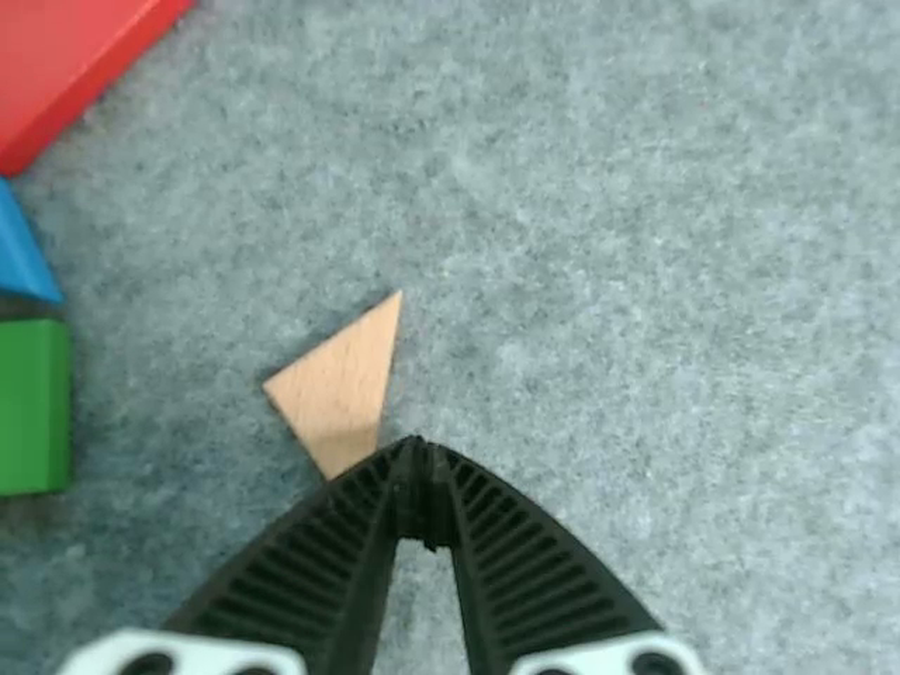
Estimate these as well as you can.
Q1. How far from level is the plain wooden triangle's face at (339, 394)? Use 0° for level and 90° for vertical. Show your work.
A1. Normal (right, down, forward): x=0.05, y=-0.14, z=-0.99
Up: x=0.00, y=-0.15, z=-0.99
Result: 3°

